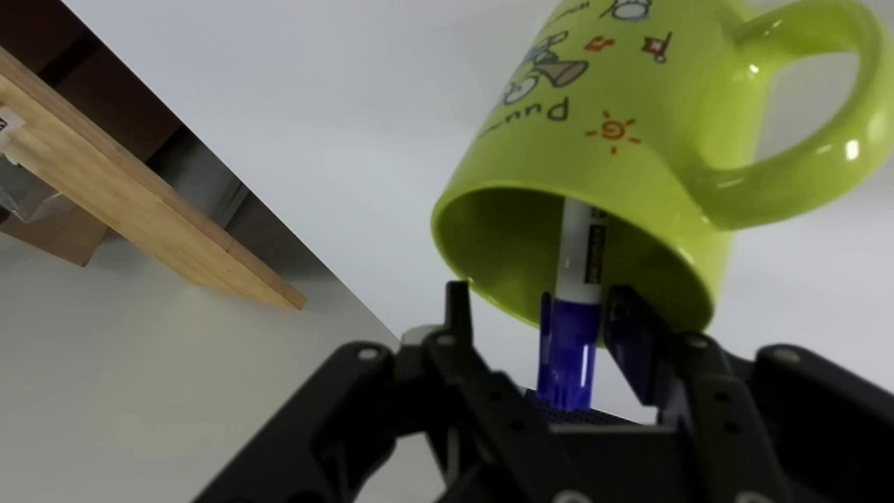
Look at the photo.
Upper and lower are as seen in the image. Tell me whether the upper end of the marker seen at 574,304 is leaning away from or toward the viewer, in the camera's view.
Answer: Toward the viewer.
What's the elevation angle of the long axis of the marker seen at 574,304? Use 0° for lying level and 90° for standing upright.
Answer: 49 degrees.
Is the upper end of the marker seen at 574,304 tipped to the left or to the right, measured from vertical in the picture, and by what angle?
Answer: 7 degrees to the right.
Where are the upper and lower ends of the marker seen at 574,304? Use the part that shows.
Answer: 587,200 and 561,410
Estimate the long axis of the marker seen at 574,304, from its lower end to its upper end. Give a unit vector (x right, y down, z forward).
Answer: x=0.08, y=-0.98, z=-0.16
